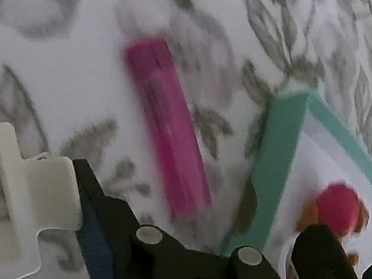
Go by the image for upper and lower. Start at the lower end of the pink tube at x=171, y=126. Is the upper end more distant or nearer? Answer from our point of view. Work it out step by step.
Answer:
Ends: upper x=141, y=37; lower x=193, y=217
Axis, lower to upper (right, down, forward): [-0.29, -0.94, -0.19]
Result: Nearer.
